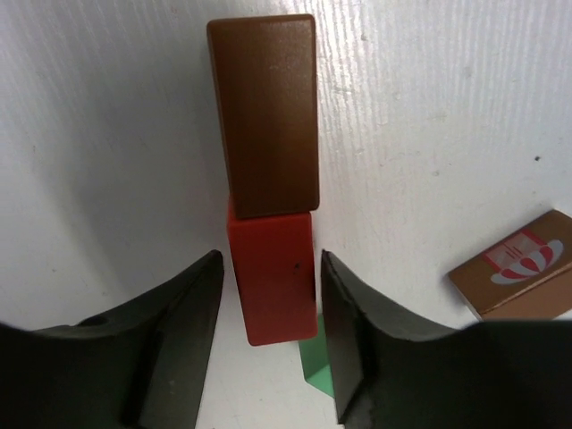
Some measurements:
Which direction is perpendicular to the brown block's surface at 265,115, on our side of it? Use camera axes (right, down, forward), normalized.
[0.11, 0.43, -0.89]
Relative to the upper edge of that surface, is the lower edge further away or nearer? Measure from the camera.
further away
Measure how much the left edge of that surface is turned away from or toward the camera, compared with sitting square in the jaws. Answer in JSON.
{"direction": "toward", "degrees": 7}
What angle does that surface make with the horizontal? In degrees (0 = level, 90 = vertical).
1°
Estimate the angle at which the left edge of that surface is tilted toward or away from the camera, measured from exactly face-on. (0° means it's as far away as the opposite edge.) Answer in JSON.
{"direction": "toward", "degrees": 4}
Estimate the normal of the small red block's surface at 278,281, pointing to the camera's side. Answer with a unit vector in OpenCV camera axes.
[0.09, 0.45, -0.89]
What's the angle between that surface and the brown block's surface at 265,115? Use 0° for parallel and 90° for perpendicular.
2°
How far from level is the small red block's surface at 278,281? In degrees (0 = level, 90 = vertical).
1°
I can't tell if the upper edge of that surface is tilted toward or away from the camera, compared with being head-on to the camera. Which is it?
toward
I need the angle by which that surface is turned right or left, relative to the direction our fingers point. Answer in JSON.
{"direction": "right", "degrees": 6}
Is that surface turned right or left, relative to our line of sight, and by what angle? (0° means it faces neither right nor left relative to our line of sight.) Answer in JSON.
{"direction": "right", "degrees": 6}
